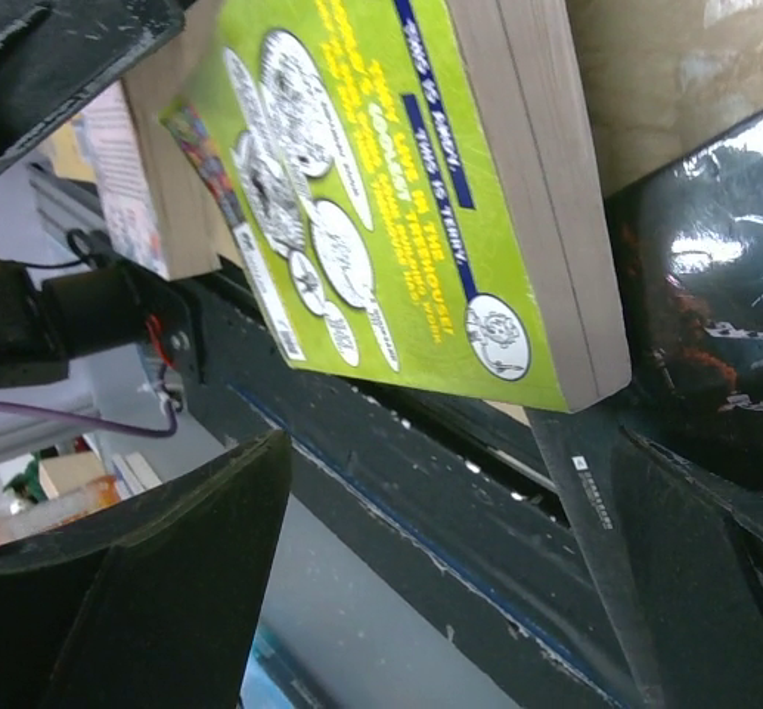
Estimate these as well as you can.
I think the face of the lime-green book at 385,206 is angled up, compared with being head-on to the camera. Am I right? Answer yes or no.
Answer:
No
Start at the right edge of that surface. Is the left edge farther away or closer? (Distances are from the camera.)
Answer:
Farther away
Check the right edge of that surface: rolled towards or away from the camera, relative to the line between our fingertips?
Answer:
Towards
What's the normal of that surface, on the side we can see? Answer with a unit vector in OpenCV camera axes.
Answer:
x=-0.81, y=0.42, z=-0.40
